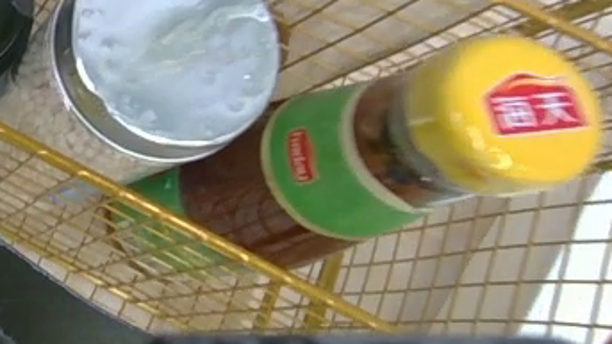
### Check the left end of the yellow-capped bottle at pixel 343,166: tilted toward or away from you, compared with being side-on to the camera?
away

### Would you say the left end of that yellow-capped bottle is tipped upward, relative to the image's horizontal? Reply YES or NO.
NO

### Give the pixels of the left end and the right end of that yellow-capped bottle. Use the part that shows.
147,222 and 596,96

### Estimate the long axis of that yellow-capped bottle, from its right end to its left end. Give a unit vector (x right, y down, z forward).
(-0.62, 0.22, 0.75)

